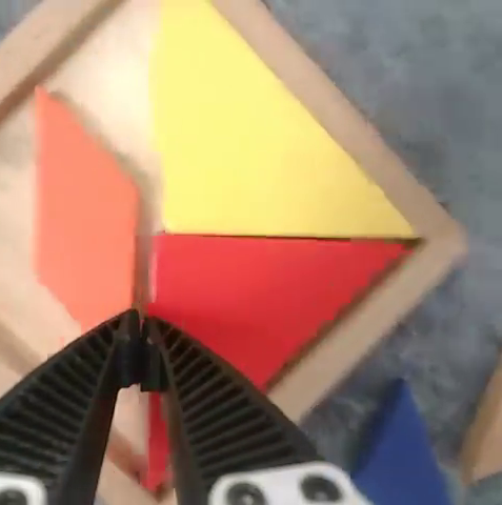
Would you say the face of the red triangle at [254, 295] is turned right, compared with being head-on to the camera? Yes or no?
yes

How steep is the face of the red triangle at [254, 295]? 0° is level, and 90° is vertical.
4°

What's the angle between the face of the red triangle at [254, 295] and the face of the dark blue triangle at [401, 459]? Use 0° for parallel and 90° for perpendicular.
4°

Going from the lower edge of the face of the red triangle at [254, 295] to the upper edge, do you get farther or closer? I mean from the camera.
closer

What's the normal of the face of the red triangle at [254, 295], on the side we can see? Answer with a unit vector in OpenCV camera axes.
[0.18, 0.11, -0.98]

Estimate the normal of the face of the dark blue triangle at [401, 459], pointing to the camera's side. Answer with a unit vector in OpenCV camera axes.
[0.16, 0.04, -0.99]

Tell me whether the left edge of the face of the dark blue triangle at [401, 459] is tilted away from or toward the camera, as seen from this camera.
toward

